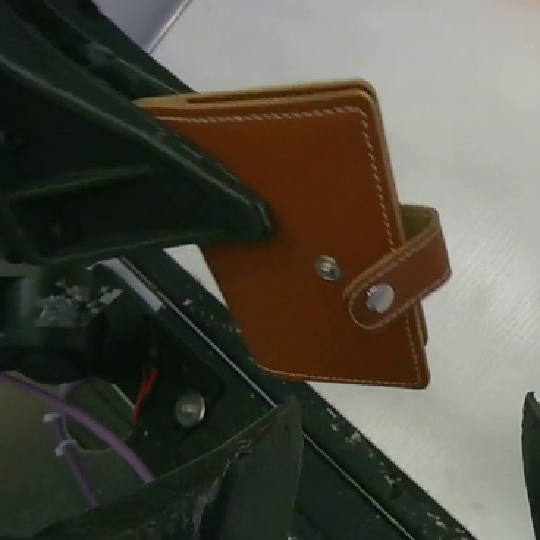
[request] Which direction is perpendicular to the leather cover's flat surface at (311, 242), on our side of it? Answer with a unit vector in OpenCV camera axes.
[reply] x=-0.47, y=0.53, z=-0.70
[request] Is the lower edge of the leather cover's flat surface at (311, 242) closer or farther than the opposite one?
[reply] farther
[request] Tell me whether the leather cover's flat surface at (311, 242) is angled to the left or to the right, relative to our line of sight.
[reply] to the left
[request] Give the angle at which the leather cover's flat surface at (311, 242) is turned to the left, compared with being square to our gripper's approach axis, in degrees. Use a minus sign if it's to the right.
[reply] 17
